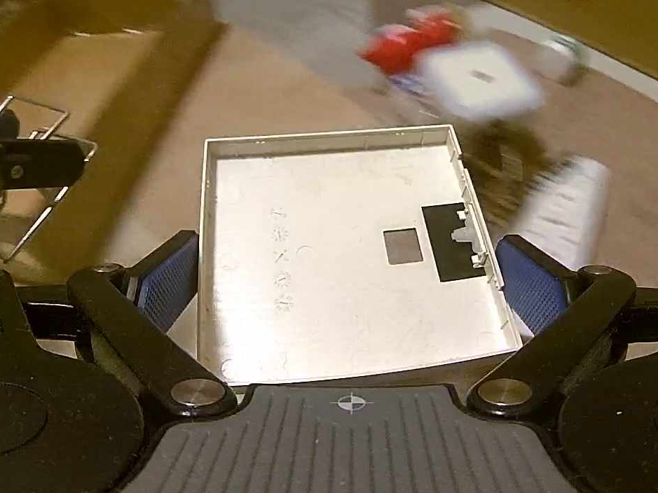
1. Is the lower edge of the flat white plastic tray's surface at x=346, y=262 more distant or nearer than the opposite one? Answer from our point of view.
Nearer.
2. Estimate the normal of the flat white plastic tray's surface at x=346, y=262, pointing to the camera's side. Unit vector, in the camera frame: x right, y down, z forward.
(0.01, -0.47, -0.88)
